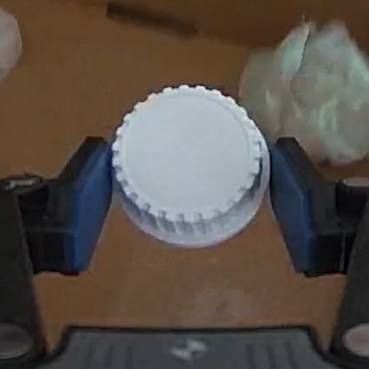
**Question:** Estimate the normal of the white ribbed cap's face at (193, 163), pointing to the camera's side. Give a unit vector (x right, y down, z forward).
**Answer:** (-0.05, -0.35, -0.93)

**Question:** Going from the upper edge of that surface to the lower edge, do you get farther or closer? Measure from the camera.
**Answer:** closer

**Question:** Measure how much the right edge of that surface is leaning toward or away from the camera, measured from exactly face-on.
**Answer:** toward by 2 degrees

